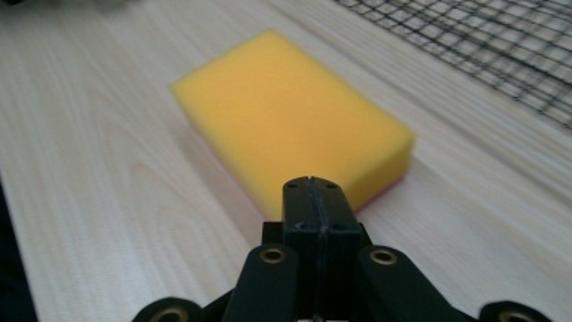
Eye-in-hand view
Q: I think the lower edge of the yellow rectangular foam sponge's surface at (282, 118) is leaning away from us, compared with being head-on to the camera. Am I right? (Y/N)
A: N
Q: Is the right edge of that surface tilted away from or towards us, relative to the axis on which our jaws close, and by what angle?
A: 9 deg towards
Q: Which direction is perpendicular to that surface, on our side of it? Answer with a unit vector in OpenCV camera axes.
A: [-0.12, -0.56, -0.82]
